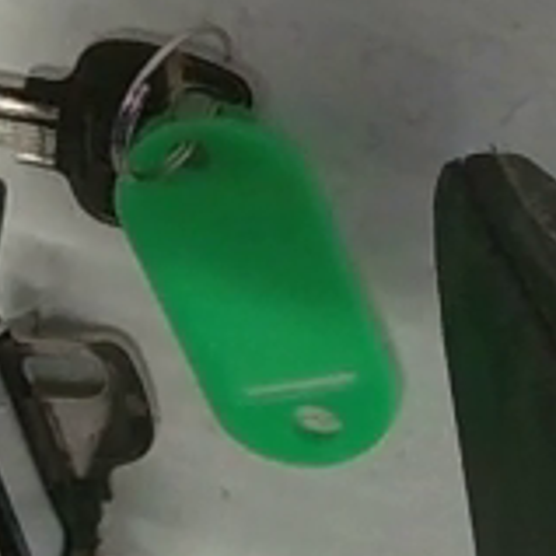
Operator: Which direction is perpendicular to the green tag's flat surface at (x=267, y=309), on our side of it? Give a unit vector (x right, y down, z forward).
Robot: (-0.08, 0.64, -0.76)
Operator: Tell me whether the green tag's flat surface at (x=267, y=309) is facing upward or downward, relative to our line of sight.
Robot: downward
